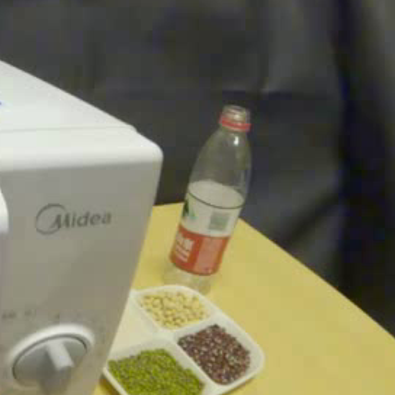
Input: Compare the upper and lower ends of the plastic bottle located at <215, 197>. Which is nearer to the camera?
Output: the upper end
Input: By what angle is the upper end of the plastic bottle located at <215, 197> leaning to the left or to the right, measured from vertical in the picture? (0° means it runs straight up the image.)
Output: to the right by 16°
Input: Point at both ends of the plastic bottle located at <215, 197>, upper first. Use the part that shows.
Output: <236, 105> and <184, 287>
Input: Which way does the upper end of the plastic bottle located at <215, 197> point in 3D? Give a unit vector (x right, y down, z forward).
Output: [0.25, -0.95, -0.20]
